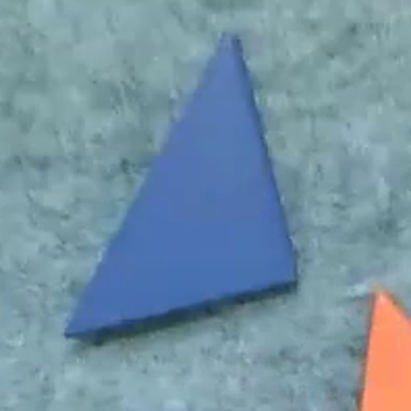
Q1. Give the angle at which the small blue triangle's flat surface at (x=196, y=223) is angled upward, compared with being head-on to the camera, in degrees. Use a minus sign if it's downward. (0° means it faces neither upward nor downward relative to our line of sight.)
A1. -9

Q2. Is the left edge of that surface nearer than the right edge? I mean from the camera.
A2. no

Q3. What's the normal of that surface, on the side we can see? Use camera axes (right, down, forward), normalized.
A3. x=-0.14, y=0.13, z=-0.98

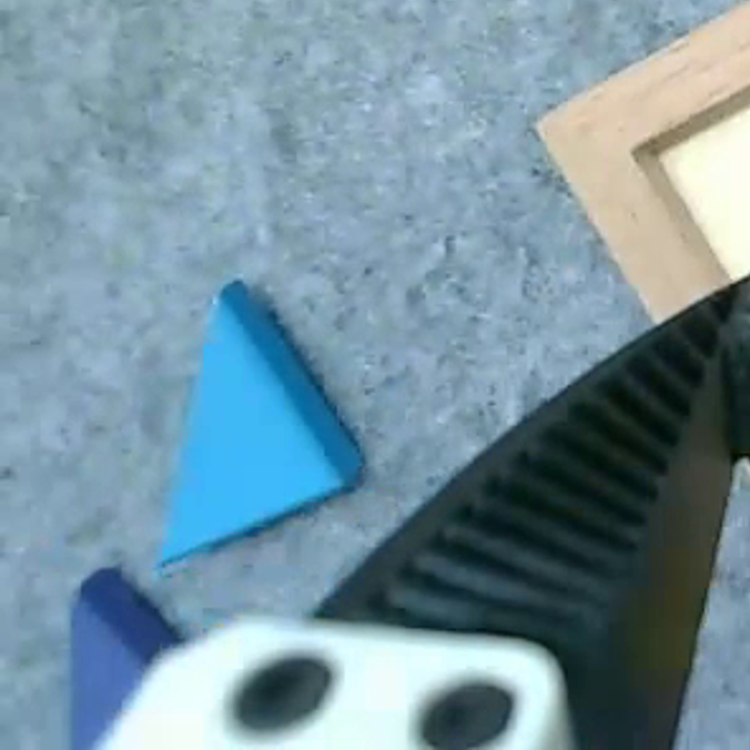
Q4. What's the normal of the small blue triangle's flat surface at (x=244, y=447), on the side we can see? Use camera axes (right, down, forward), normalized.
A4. x=-0.41, y=0.38, z=-0.83

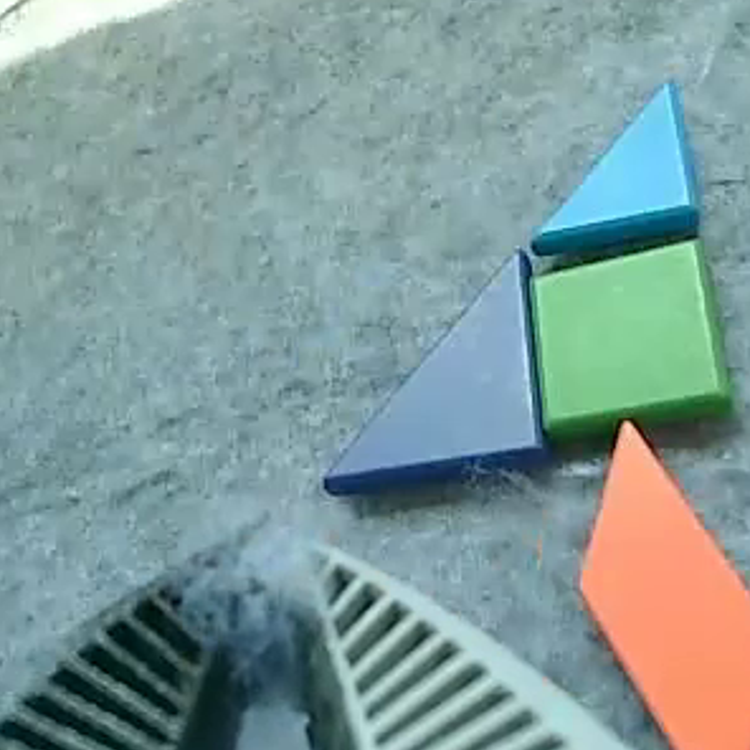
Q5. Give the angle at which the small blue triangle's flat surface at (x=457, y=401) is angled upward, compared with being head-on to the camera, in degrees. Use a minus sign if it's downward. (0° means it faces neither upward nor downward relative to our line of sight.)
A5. 26

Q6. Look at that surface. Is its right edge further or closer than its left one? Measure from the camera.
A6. closer

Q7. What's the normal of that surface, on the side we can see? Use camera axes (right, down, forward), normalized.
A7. x=-0.38, y=-0.44, z=-0.82

